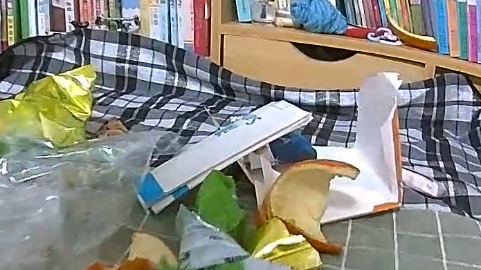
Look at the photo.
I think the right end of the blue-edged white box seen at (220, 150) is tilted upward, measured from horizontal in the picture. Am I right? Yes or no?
yes
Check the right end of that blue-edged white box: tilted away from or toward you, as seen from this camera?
away from me
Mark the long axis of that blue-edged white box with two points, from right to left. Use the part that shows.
(303, 102) and (138, 199)
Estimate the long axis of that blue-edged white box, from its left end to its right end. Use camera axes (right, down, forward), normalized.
[0.84, -0.49, 0.24]
